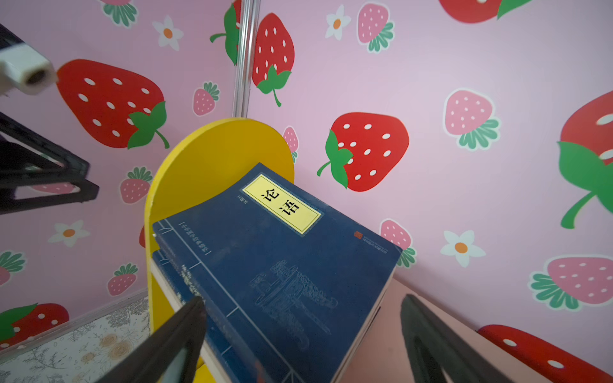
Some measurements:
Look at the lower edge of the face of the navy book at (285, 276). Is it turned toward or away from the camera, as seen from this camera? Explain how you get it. Normal (right, down, forward): x=0.05, y=-0.76, z=-0.64
Result: toward
